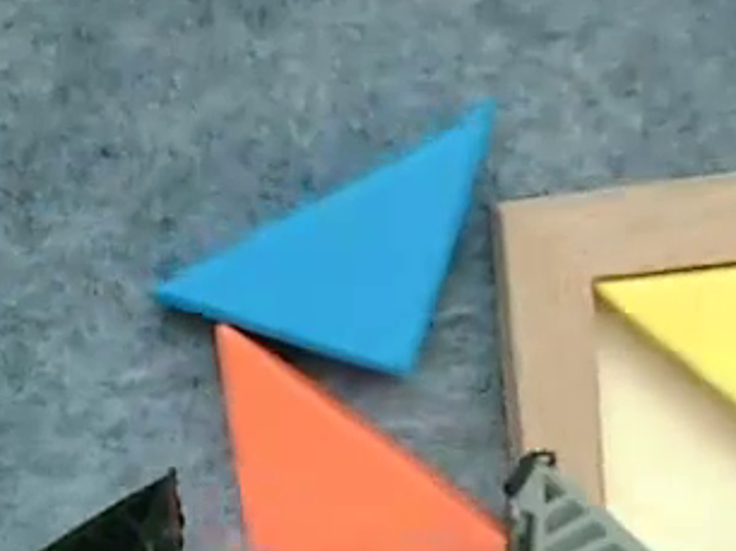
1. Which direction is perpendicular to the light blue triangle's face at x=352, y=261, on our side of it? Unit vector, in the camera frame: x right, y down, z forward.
(0.06, 0.07, -1.00)
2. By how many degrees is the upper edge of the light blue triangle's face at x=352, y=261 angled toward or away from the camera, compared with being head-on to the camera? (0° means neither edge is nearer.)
3 deg toward the camera.
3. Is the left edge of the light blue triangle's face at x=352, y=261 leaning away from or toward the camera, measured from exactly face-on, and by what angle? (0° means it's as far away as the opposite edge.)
3 deg toward the camera.
